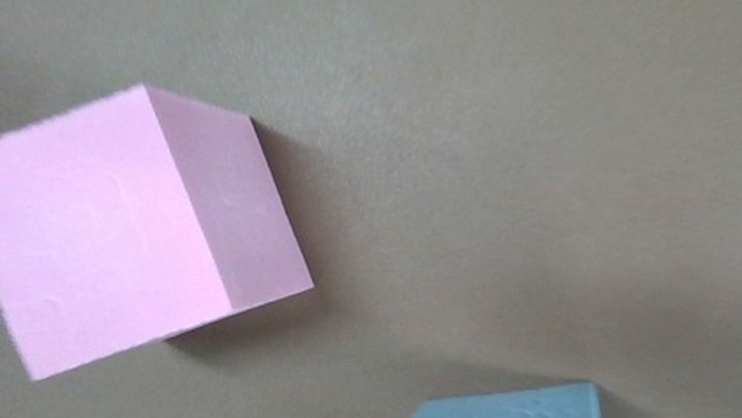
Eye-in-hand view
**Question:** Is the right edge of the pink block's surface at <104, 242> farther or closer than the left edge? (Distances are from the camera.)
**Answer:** closer

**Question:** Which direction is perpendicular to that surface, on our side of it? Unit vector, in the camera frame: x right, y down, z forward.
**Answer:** [-0.27, -0.01, -0.96]

